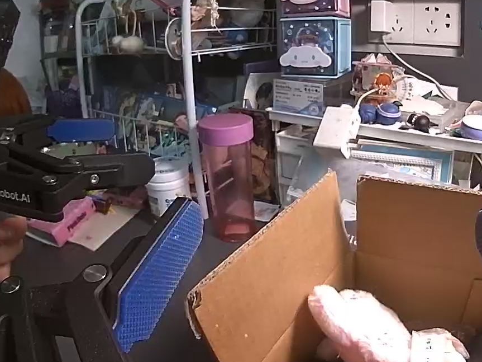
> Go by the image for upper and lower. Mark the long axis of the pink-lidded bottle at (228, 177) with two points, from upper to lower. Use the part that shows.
(223, 113) and (236, 241)
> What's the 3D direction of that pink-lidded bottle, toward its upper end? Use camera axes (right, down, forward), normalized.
x=-0.06, y=-0.88, z=-0.47
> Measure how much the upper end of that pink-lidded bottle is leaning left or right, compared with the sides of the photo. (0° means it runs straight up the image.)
5 deg left
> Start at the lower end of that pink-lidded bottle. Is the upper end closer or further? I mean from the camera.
closer
